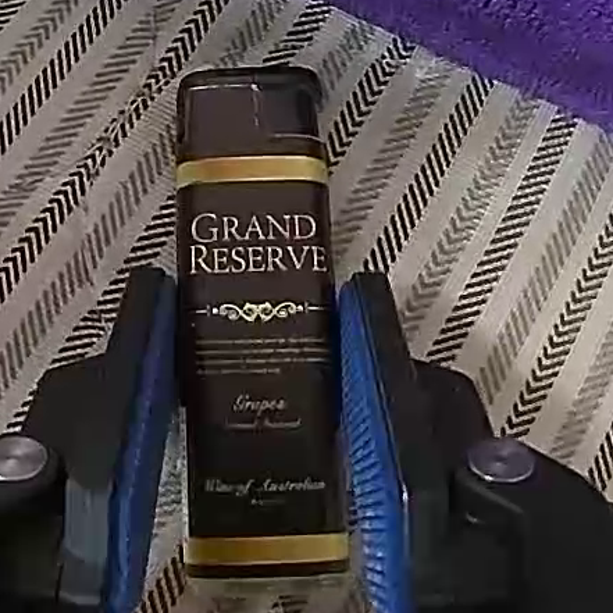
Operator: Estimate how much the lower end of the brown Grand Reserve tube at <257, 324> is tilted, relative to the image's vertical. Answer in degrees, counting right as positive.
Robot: 3
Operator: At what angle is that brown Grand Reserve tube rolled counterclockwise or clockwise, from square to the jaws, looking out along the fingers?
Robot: Counterclockwise by 4°.
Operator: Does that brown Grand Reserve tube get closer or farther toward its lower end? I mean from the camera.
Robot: Closer.
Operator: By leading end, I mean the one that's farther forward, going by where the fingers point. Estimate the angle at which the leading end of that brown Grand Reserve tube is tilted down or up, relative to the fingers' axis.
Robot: Up by 48°.
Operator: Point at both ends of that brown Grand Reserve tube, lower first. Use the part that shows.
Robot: <269, 577> and <246, 69>
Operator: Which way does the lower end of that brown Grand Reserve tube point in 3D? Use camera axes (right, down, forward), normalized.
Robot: (0.06, 0.98, -0.20)
